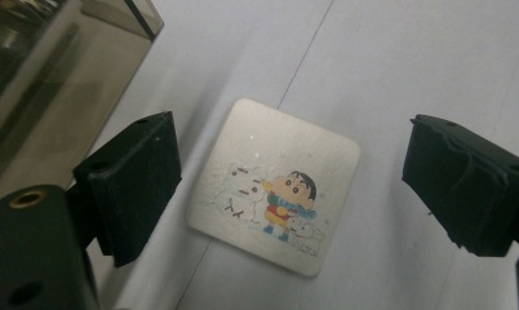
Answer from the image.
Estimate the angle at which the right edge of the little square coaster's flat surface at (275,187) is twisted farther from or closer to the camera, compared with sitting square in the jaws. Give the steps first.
Normal (right, down, forward): (-0.03, -0.21, -0.98)
Line between the fingertips: (1.00, 0.00, -0.05)
Result: 1 degree farther.

